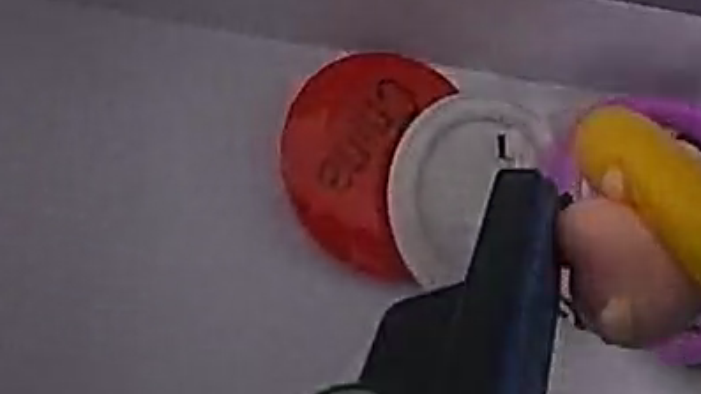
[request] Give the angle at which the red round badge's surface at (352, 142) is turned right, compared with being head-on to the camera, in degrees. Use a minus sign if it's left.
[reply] 15
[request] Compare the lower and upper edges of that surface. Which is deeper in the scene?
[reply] upper
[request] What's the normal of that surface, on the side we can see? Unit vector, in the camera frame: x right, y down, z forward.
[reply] (0.25, -0.22, -0.94)
